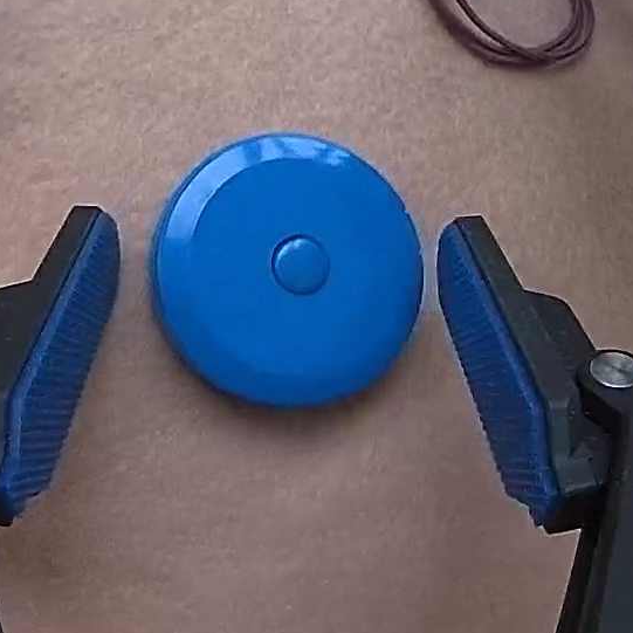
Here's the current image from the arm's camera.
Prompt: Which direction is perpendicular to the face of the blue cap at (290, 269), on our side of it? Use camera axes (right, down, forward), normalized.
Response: (0.28, -0.01, -0.96)

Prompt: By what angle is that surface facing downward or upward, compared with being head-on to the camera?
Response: up by 4 degrees

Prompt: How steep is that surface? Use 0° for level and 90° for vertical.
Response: 6 degrees

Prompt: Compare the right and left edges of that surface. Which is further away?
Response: right

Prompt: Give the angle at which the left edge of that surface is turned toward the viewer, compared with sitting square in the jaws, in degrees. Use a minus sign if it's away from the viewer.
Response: 12

